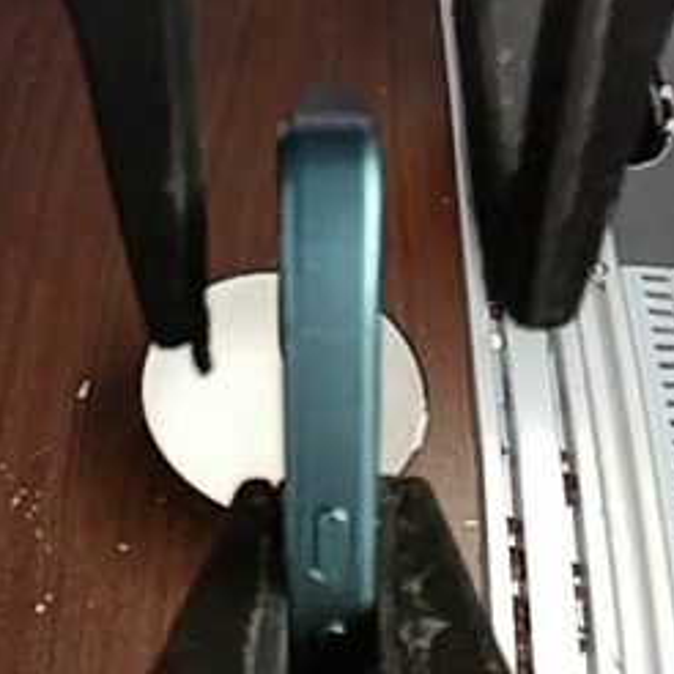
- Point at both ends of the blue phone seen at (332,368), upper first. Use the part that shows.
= (332,88) and (332,648)
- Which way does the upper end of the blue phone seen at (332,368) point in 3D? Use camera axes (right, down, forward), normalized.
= (0.00, -0.99, -0.17)
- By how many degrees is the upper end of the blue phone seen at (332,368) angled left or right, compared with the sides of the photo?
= 0 degrees.
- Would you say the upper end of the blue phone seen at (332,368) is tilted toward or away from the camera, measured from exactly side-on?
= Toward.
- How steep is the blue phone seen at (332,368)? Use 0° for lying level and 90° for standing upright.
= 38 degrees.
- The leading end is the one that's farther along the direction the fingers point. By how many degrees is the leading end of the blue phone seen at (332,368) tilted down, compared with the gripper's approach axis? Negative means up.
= -57
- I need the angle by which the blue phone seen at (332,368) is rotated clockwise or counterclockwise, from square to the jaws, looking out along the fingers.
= 0 degrees.
